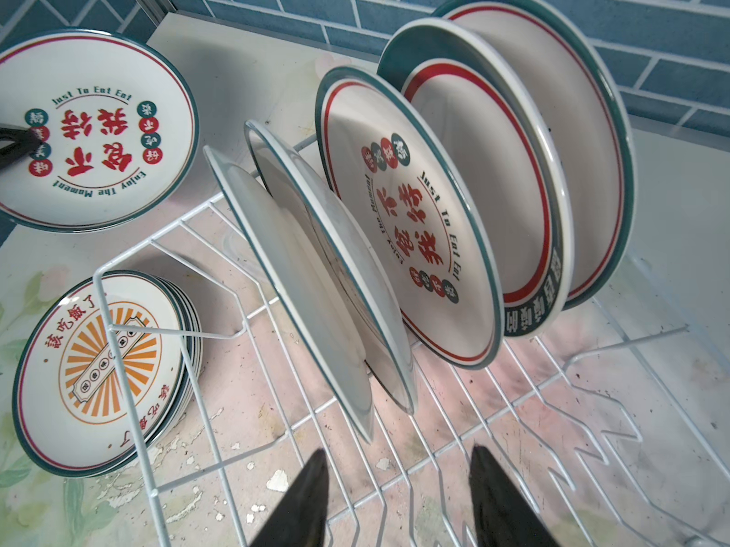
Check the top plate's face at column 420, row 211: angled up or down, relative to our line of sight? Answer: Down
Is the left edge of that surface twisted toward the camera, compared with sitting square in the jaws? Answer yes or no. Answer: No
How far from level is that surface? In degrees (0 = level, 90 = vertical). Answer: 74 degrees
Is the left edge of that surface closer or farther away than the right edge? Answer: Farther away
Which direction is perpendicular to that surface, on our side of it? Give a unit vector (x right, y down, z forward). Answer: x=-0.84, y=0.47, z=-0.26
